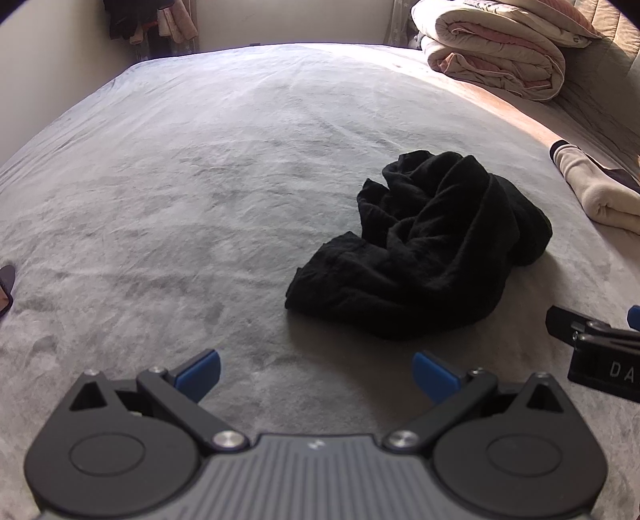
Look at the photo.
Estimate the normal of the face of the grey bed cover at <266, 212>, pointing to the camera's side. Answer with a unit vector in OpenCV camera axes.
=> [0.00, -0.66, -0.75]
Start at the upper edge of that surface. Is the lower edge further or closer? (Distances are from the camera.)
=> Closer
